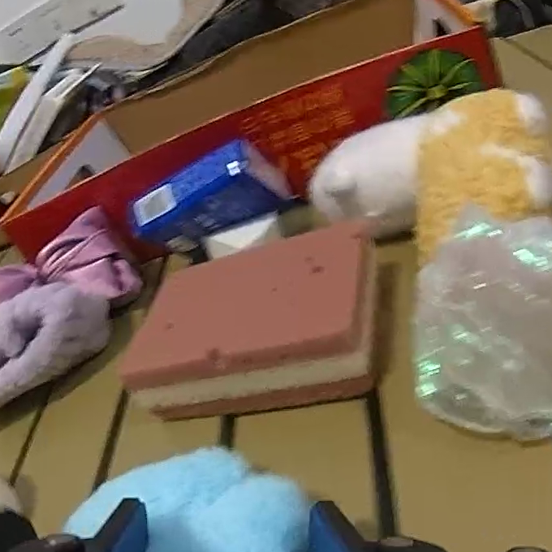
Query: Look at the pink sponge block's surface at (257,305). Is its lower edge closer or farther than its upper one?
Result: closer
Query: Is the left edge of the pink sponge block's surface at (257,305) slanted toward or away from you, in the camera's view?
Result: away from me
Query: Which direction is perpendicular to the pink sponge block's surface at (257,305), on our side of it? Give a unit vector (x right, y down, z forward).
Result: [-0.40, -0.75, -0.53]
